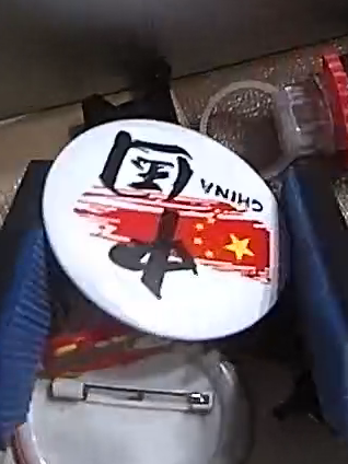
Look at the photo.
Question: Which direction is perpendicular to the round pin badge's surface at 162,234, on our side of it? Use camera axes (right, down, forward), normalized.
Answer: x=0.29, y=-0.53, z=-0.80

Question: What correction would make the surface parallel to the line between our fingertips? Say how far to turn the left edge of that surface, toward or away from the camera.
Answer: Turn it away from the camera by 16 deg.

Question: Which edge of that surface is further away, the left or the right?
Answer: The right edge.

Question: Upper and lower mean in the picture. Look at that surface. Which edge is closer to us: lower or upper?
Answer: The lower edge.

